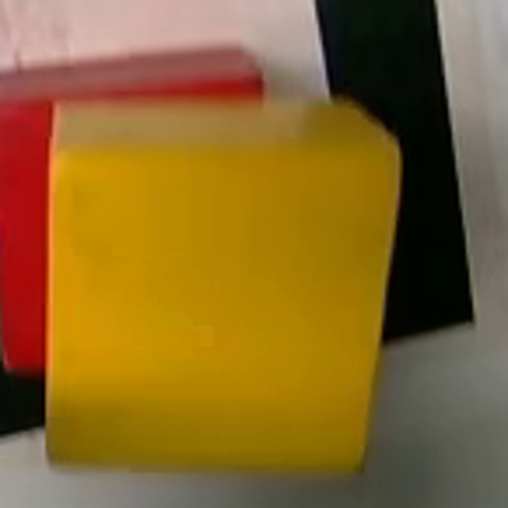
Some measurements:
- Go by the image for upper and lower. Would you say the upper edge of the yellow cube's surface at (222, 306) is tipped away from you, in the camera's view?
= No
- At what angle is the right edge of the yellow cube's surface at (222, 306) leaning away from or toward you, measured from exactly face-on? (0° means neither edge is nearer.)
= 6 deg away from me
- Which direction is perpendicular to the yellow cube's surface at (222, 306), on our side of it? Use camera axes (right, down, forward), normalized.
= (0.13, 0.19, -0.97)
